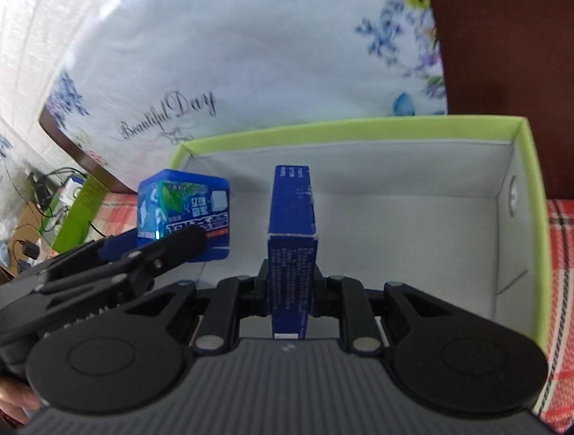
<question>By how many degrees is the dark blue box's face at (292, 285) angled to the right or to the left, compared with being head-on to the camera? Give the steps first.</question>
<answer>Normal (right, down, forward): x=0.02, y=0.57, z=-0.82
Result: right by 4 degrees</answer>
